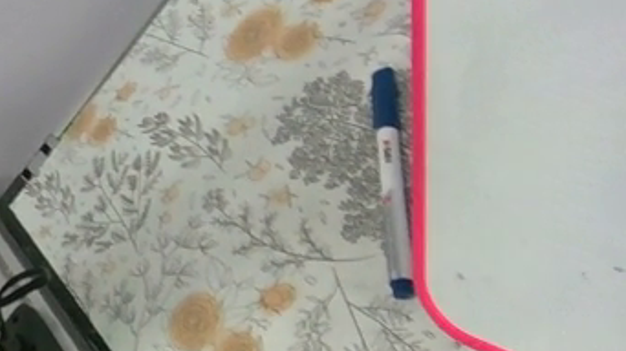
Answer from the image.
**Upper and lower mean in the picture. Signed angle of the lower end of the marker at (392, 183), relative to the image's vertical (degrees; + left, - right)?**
-6

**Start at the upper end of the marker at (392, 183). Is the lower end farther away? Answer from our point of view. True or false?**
False

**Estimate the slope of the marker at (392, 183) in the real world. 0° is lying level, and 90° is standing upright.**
1 degree

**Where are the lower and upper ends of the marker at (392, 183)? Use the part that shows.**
(403, 298) and (380, 68)

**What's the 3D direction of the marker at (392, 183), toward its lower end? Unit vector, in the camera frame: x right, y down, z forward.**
(0.04, 0.84, -0.55)

